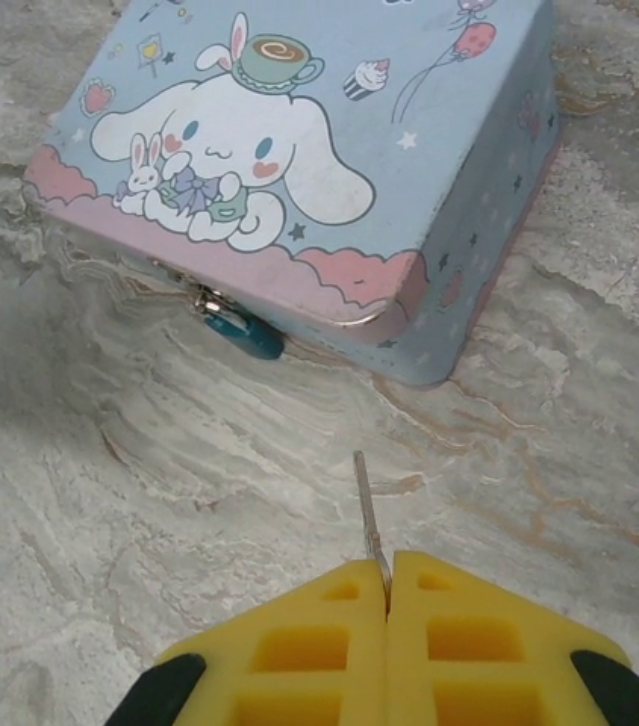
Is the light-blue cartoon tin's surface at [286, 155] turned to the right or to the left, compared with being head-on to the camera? left
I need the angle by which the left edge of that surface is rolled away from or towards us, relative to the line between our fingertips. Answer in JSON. {"direction": "away", "degrees": 20}
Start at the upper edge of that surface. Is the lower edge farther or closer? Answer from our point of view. closer
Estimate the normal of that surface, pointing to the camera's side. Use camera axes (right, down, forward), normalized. x=-0.43, y=-0.29, z=-0.85
